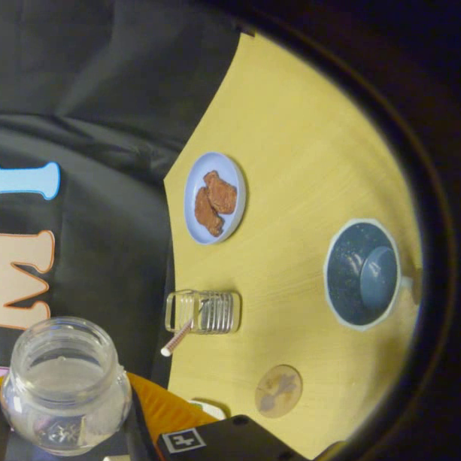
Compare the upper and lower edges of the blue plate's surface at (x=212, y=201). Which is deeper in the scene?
The upper edge
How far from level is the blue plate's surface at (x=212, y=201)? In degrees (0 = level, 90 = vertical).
2 deg
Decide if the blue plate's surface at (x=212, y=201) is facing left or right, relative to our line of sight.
Left
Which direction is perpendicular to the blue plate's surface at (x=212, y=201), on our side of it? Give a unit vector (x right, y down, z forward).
(-0.77, -0.23, -0.60)
